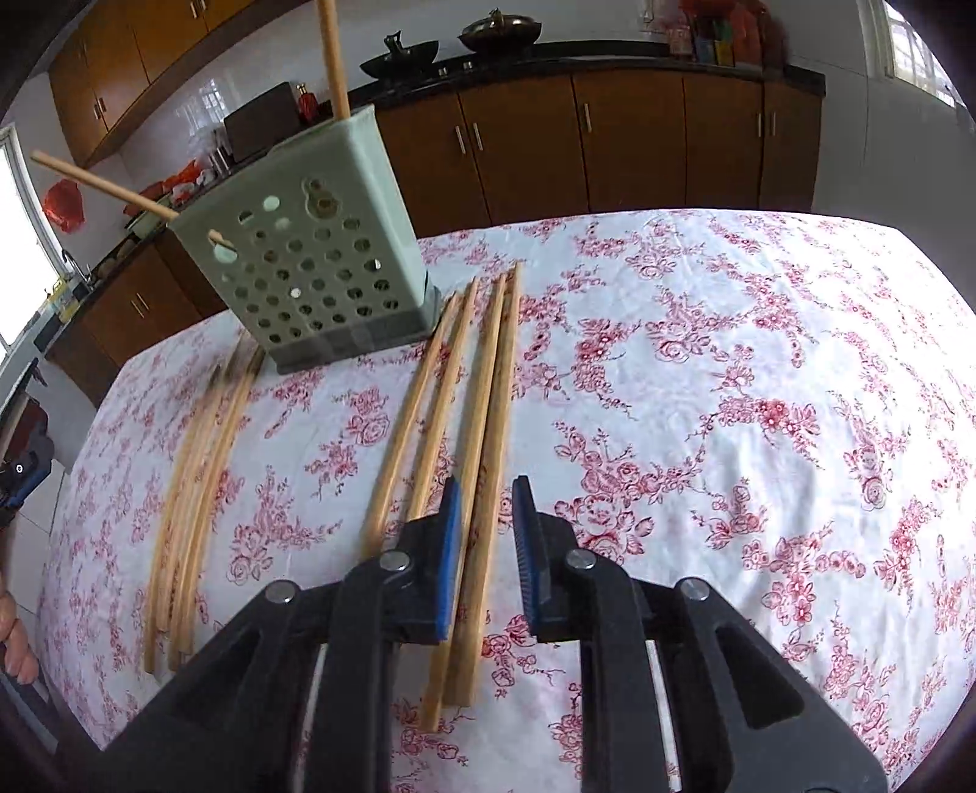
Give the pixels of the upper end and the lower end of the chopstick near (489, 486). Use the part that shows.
(517, 263) and (458, 705)
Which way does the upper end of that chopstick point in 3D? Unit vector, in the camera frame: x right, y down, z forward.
[0.12, -0.78, 0.61]
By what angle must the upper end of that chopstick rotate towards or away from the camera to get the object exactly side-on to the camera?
turn it 36 degrees towards the camera
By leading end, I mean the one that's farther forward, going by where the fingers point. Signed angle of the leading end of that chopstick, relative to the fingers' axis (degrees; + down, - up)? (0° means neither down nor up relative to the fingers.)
-38
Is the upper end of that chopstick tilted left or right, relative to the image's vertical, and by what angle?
8 degrees right
